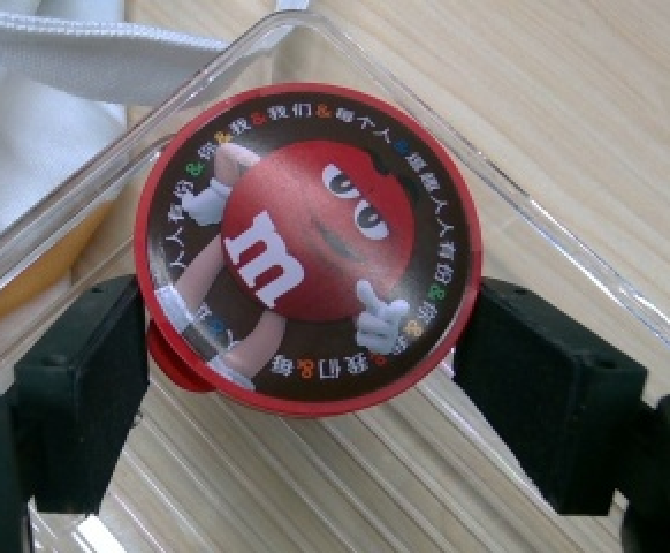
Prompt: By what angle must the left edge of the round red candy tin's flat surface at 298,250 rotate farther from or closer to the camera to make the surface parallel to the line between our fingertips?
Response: Turn it 2° farther from the camera

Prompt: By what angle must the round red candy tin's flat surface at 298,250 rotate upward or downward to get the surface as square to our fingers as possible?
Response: Turn it 28° downward

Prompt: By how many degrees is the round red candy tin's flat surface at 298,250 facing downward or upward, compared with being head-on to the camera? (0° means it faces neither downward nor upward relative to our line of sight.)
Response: 13° upward

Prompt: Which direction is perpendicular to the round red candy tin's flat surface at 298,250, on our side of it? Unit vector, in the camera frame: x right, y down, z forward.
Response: [0.18, -0.18, -0.97]

